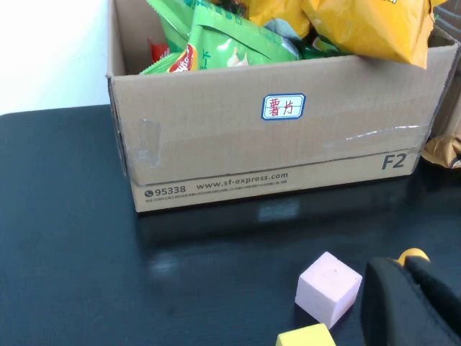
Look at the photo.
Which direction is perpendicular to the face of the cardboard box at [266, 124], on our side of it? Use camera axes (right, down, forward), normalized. (0.24, 0.66, -0.72)
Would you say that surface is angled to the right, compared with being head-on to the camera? yes
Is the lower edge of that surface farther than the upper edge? yes
